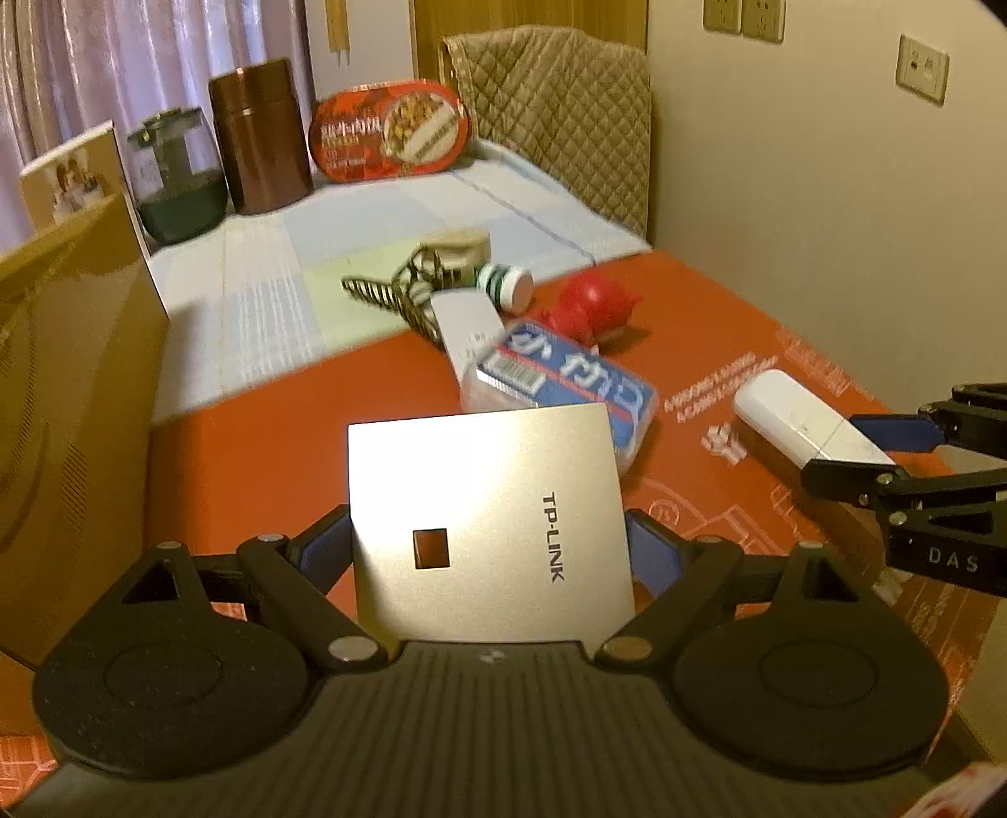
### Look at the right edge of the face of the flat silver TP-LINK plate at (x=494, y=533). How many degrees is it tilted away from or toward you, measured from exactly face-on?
0 degrees.

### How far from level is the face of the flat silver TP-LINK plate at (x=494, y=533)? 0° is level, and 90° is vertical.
25 degrees.

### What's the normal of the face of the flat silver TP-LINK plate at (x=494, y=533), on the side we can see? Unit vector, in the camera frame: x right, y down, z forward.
x=0.02, y=-0.33, z=-0.94

